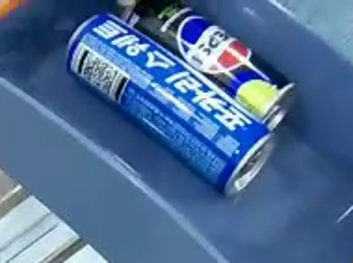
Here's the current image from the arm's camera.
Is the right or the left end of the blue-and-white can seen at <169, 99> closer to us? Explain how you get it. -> Ends: right <256, 174>; left <77, 30>
Axis, left to right (right, down, forward): x=0.74, y=0.63, z=-0.25
Result: the right end
